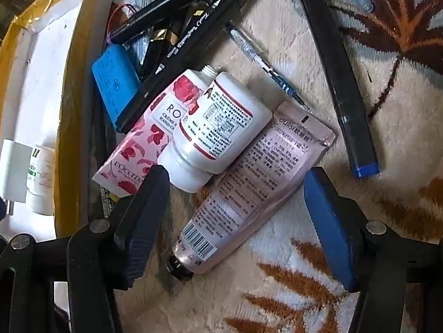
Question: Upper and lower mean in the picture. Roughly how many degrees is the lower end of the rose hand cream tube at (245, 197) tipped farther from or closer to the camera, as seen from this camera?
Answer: 6 degrees farther

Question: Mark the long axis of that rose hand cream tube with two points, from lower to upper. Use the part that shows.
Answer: (171, 274) and (314, 115)

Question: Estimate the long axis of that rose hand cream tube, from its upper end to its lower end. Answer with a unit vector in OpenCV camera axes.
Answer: (-0.66, 0.75, 0.06)

